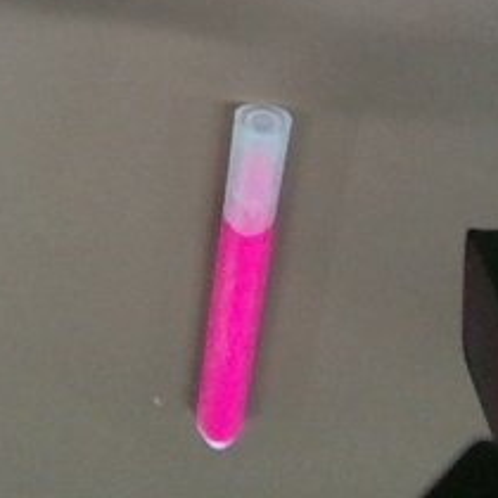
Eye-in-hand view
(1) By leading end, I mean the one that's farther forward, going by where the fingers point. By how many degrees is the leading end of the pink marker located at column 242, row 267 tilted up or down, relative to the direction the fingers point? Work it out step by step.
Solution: Ends: lower column 217, row 447; upper column 265, row 105
Axis, upper to lower (right, down, forward): x=-0.11, y=0.72, z=0.69
Fingers: x=0.00, y=-0.40, z=0.92
Result: Down by 70 deg.
